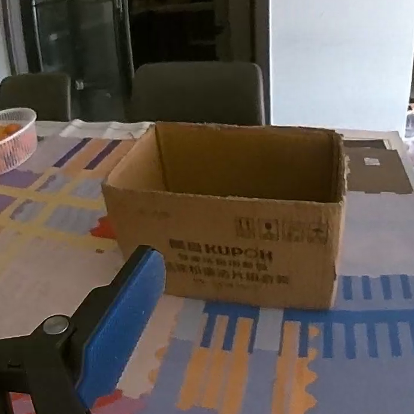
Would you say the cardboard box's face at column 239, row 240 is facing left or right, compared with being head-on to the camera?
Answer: Left
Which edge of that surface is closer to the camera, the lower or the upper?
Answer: Upper
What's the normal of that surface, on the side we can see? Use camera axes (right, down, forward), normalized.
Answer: (-0.29, 0.60, -0.74)
